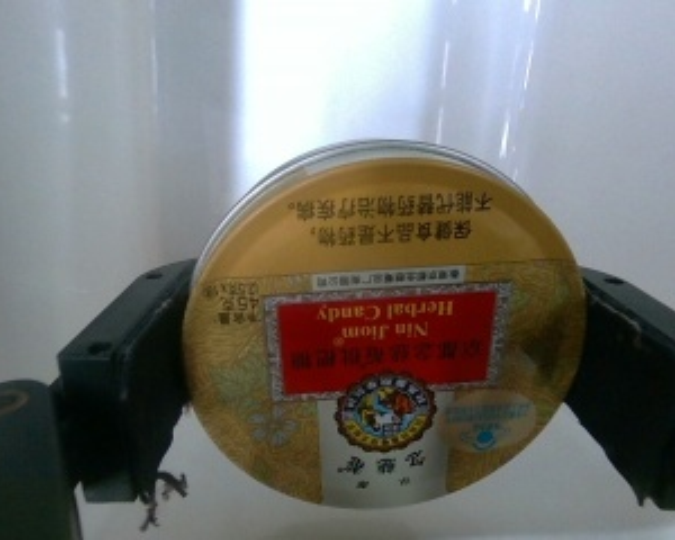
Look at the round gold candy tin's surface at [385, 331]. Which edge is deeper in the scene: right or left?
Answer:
right
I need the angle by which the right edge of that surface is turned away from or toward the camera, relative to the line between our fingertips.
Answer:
3° away
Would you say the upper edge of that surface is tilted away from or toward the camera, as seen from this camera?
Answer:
toward
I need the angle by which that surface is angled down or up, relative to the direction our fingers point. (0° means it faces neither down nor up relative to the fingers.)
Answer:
2° down
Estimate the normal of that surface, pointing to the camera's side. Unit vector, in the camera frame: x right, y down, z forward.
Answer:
(0.07, 0.34, -0.94)
